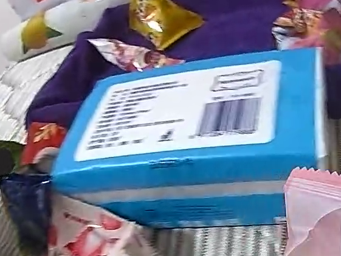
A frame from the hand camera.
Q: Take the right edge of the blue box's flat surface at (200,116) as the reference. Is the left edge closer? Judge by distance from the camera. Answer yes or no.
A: No
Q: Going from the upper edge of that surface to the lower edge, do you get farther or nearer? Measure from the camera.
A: Nearer
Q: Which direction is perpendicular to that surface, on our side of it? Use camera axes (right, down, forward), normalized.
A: [-0.37, -0.69, -0.63]
